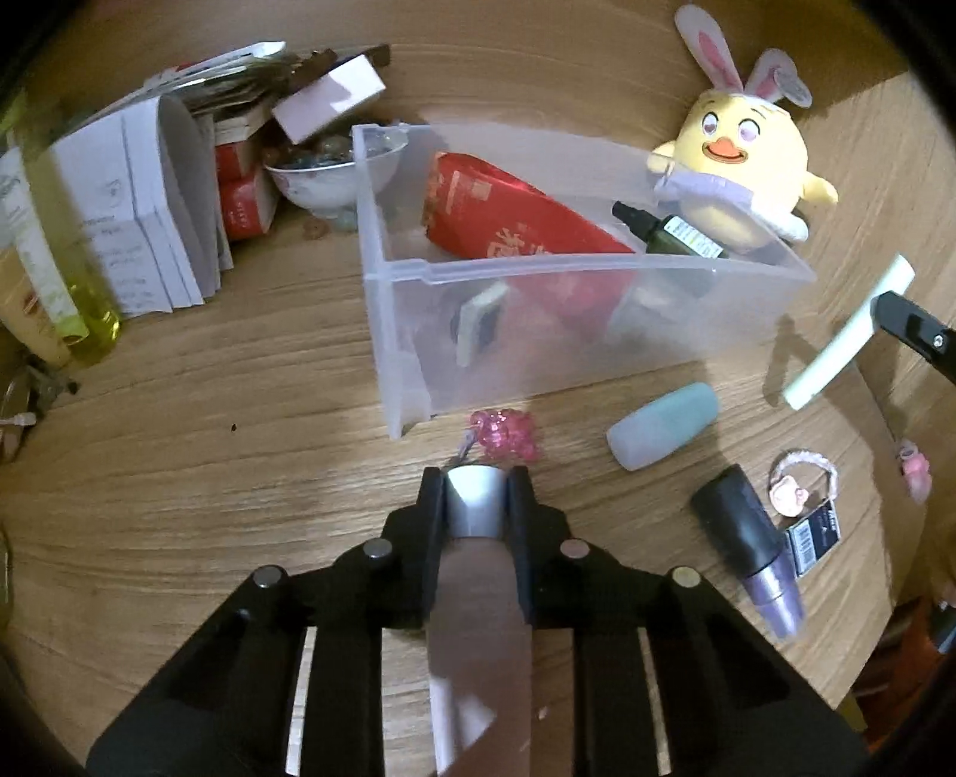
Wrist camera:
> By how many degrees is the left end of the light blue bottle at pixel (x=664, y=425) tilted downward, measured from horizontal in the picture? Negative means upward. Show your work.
Ends: left (x=612, y=455); right (x=715, y=393)
Result: 31
